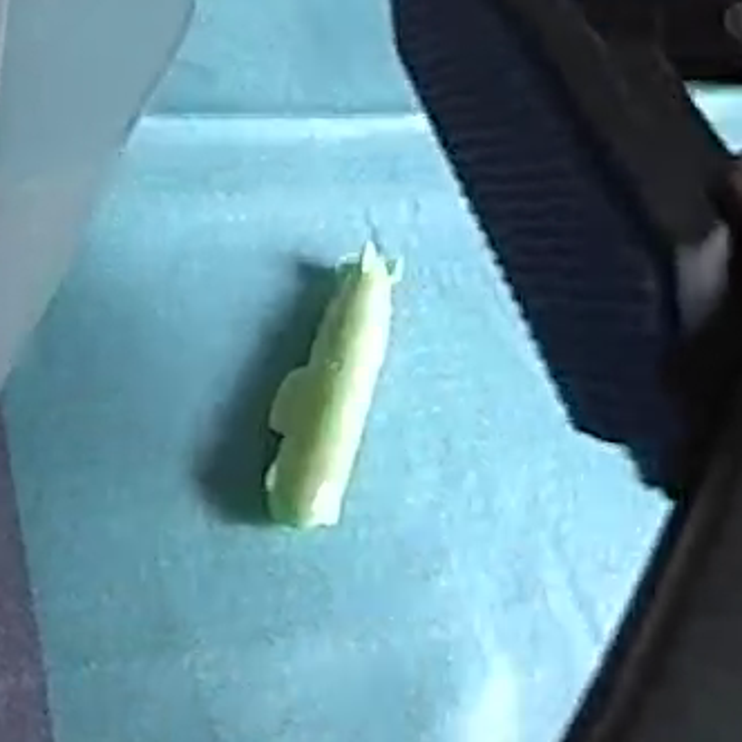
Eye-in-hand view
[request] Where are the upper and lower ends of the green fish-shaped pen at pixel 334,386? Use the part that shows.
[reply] 374,243 and 288,526
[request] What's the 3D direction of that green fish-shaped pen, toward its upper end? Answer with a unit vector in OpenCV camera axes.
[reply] [0.17, -0.77, 0.62]
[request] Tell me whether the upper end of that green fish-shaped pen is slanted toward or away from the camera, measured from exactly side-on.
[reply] away
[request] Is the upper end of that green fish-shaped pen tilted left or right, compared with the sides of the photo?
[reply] right
